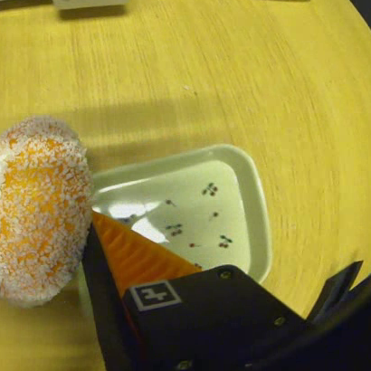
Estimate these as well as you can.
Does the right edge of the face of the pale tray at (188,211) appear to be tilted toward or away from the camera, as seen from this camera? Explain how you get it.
Normal (right, down, forward): [0.28, -0.14, -0.95]
Result: away from the camera
